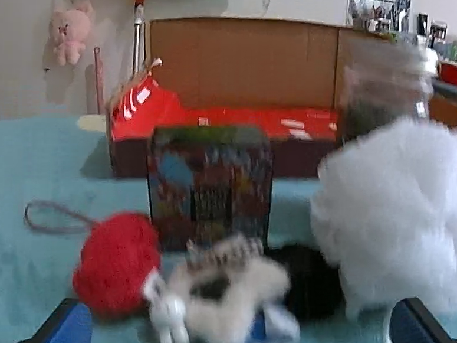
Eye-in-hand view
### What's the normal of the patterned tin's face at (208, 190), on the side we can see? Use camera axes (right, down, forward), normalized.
[0.12, 0.39, -0.91]

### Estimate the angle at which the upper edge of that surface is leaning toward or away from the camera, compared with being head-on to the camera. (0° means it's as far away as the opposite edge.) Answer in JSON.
{"direction": "toward", "degrees": 26}

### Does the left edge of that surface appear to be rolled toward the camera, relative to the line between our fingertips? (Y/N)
Y

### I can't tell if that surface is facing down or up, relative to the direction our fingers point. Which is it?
down

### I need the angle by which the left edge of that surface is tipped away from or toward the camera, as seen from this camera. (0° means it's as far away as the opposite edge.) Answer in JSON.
{"direction": "toward", "degrees": 5}

